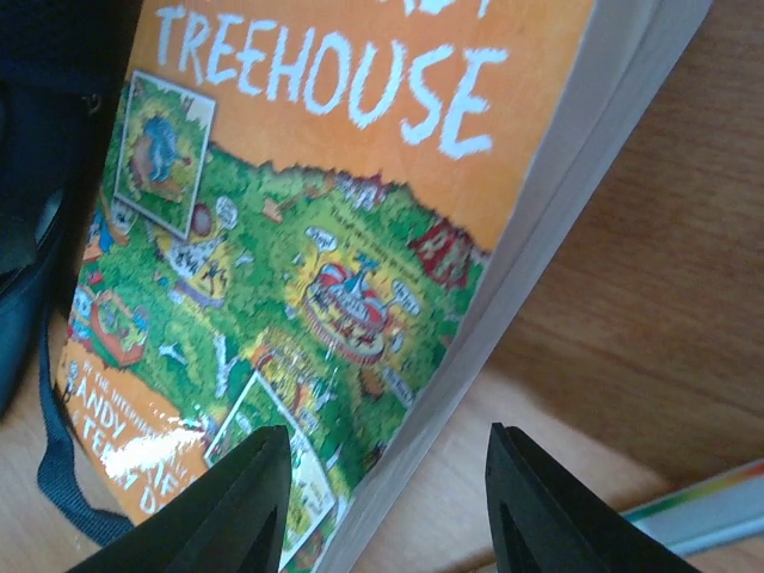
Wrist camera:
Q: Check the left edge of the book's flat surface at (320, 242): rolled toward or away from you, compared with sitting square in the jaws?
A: away
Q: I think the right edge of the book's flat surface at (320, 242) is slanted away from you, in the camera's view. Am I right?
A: nope
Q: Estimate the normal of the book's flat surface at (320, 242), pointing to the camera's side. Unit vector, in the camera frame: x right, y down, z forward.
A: x=-0.57, y=0.08, z=-0.82
